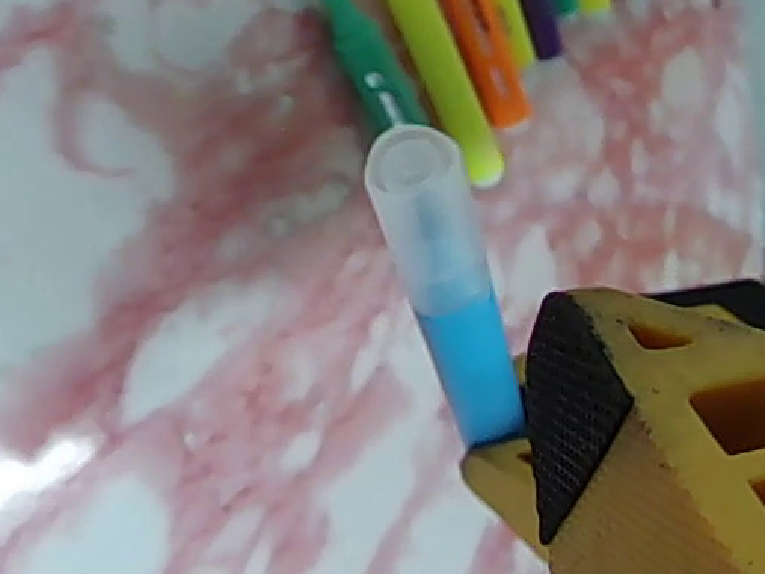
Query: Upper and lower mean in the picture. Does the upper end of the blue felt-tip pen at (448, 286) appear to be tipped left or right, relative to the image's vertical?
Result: Left.
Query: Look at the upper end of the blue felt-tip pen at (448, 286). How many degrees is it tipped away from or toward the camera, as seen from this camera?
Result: 50° toward.
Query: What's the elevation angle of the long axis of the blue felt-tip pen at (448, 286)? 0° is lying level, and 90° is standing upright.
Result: 10°.
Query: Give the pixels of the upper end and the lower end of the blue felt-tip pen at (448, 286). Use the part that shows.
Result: (398, 127) and (495, 441)
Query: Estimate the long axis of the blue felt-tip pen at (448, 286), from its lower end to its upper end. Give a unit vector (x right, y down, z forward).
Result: (-0.24, -0.63, -0.74)
